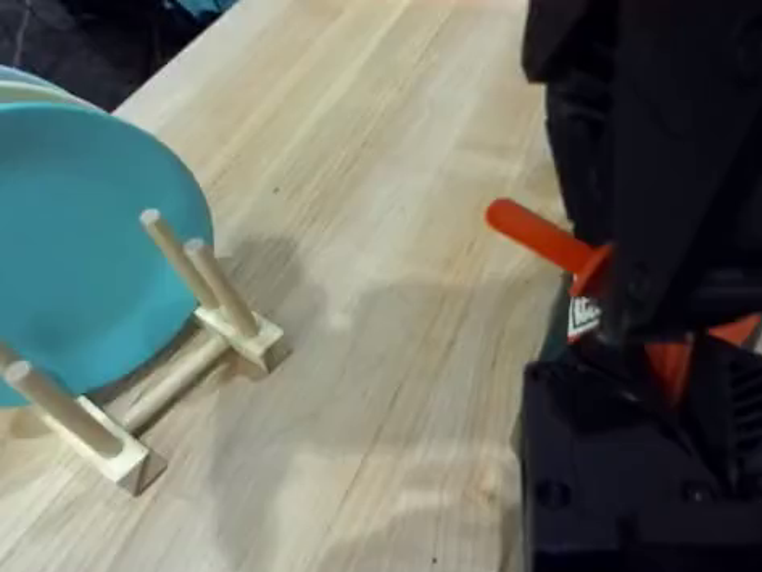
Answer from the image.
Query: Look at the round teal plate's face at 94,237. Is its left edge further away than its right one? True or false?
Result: False
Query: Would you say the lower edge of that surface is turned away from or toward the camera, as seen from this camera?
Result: Away
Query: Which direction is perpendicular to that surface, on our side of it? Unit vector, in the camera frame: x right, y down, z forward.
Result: x=0.65, y=0.39, z=-0.65
